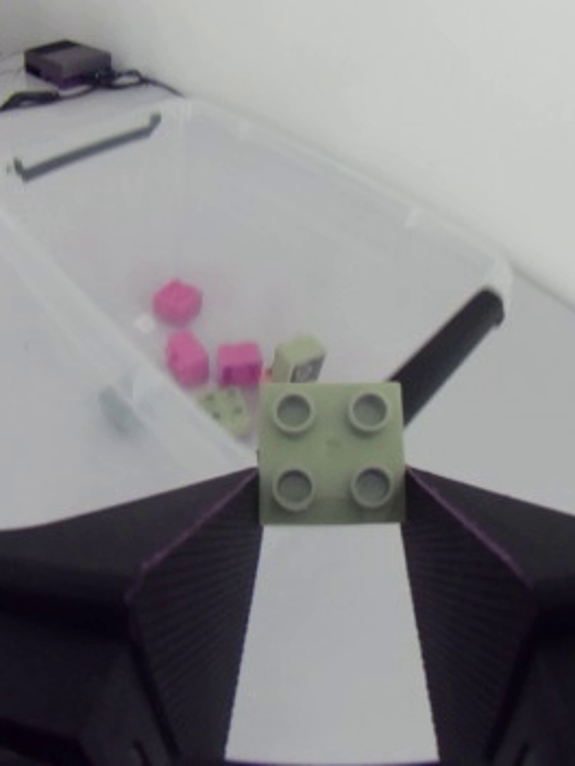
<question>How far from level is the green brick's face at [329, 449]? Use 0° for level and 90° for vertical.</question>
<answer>30°</answer>
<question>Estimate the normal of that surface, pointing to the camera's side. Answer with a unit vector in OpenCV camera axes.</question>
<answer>x=-0.10, y=-0.18, z=-0.98</answer>
